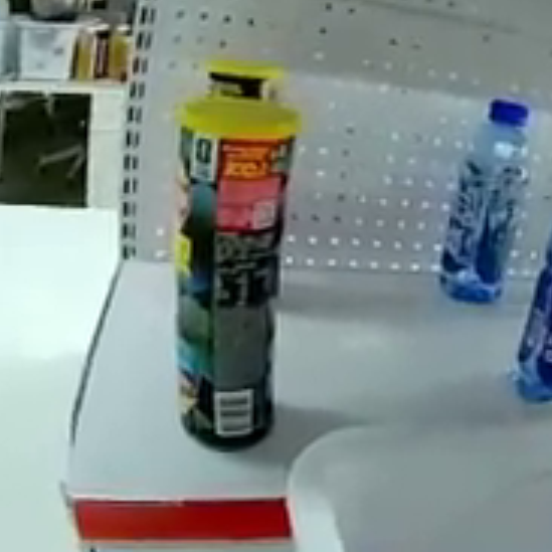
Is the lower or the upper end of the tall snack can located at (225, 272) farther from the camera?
the lower end

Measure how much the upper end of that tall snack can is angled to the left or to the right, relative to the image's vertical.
4 degrees to the right

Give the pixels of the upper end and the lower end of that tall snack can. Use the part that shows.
(248, 99) and (221, 447)

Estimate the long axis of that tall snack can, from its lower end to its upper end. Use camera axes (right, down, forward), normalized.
(0.11, -0.89, -0.45)

